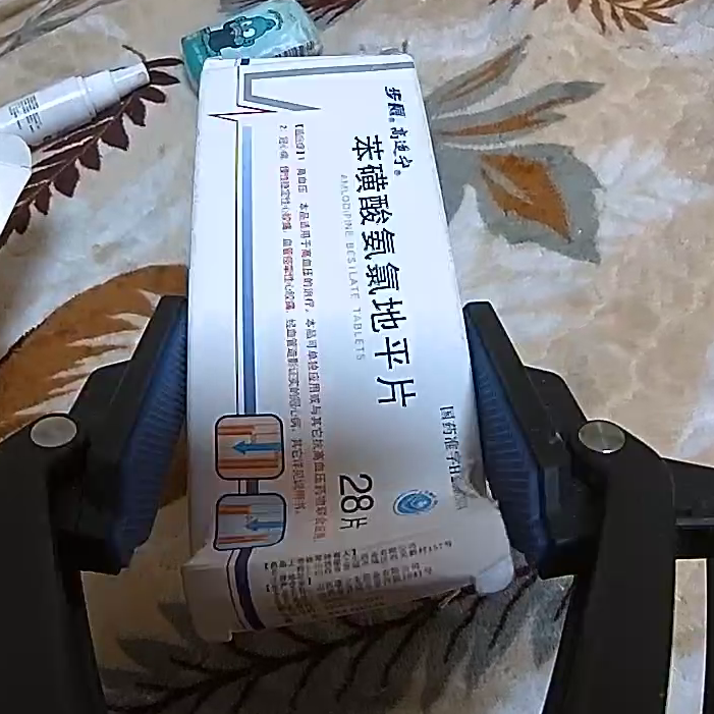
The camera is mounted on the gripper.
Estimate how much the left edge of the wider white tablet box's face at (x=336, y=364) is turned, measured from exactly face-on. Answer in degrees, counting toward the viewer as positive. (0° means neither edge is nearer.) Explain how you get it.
Normal (right, down, forward): (0.04, -0.28, -0.96)
Result: 1

